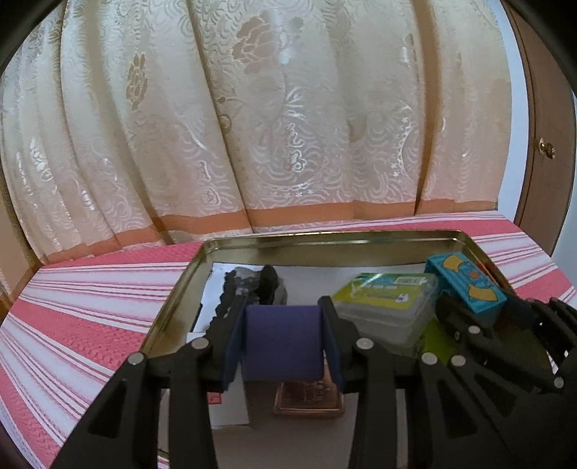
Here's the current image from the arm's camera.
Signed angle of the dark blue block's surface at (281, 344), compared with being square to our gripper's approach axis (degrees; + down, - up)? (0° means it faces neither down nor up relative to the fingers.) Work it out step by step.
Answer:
Normal (right, down, forward): [-0.03, -0.54, -0.84]
Fingers: [-0.04, -0.21, 0.98]
Result: -45
